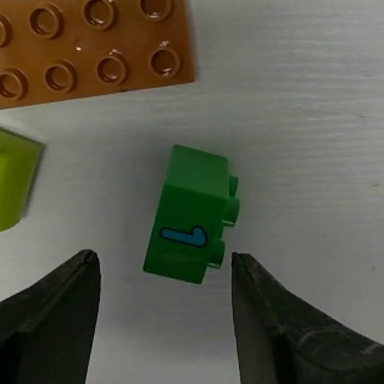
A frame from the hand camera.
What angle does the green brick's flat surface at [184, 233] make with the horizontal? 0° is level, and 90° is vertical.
1°.

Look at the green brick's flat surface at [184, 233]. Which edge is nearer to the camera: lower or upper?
The upper edge.

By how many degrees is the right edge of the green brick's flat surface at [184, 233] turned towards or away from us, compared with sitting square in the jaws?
4° towards us.

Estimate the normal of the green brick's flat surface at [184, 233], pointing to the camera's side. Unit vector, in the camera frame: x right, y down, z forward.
(-0.05, 0.41, -0.91)

